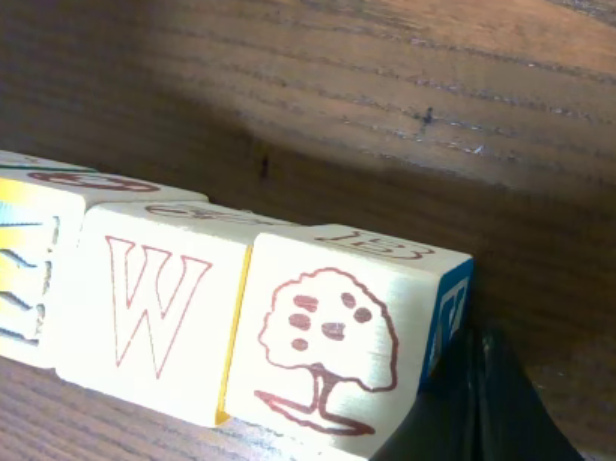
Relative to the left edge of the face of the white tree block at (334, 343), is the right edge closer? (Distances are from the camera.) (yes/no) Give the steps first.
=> Normal (right, down, forward): (-0.42, 0.09, -0.91)
Result: Yes.
